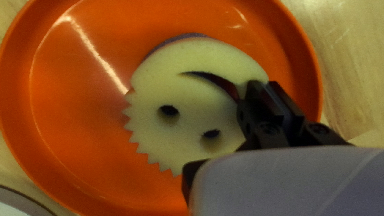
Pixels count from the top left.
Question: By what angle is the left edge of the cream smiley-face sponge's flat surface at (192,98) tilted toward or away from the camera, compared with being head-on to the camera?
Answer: 2 degrees toward

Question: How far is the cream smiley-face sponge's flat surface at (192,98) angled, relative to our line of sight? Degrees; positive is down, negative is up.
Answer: 30

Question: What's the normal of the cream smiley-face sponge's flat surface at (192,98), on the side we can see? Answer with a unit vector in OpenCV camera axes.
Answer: [0.03, 0.53, -0.85]

